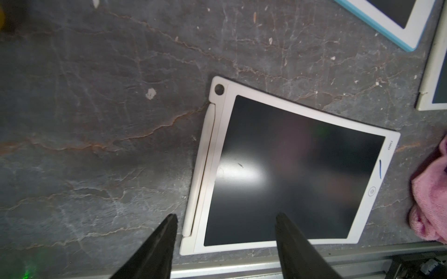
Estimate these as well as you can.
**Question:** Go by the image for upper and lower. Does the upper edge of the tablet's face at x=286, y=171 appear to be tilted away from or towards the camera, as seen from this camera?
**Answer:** towards the camera

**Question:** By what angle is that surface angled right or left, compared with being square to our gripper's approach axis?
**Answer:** 15° right

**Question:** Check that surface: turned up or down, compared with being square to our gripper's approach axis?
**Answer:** up

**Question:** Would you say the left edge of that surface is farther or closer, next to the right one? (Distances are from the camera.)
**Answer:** closer

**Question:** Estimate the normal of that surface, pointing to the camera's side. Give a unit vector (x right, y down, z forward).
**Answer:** [0.25, 0.24, -0.94]

